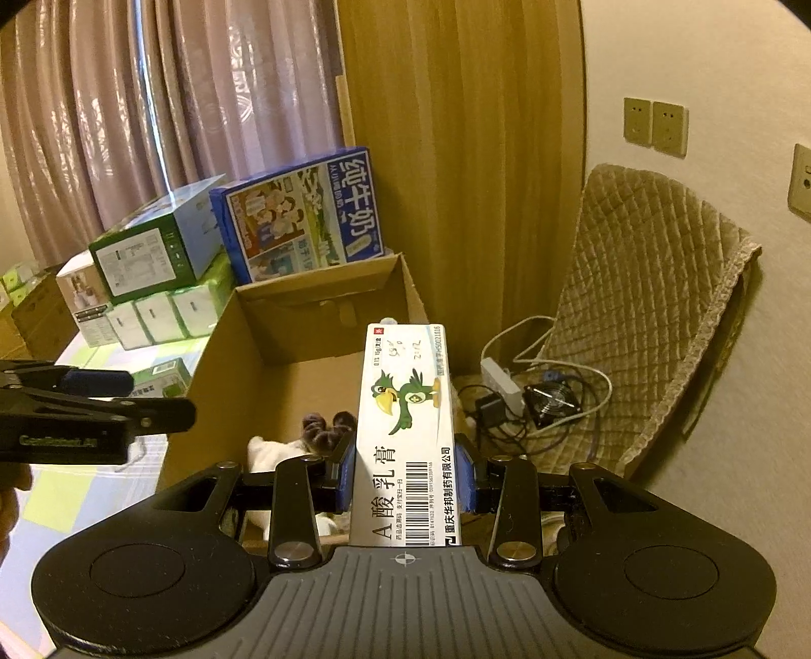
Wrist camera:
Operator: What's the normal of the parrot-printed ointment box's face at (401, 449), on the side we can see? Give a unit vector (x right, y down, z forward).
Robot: x=0.00, y=-0.72, z=-0.69
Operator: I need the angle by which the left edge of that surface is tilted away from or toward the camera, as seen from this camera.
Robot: 1 deg away
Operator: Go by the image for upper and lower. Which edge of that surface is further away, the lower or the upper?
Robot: upper
